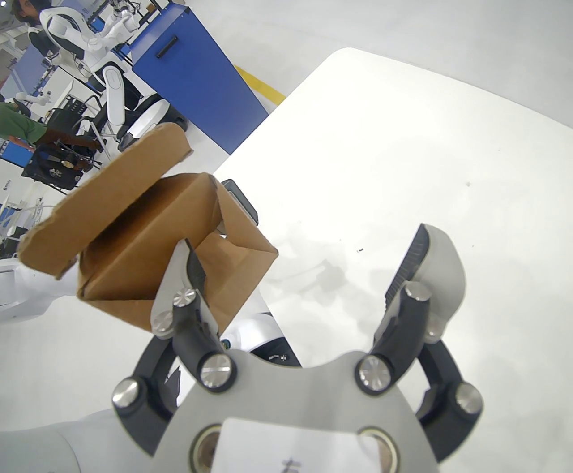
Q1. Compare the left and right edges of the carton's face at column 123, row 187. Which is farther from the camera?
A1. right

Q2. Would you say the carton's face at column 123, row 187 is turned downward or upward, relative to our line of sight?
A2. down

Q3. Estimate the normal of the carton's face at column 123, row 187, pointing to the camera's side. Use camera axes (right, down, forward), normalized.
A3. (0.80, 0.43, -0.41)

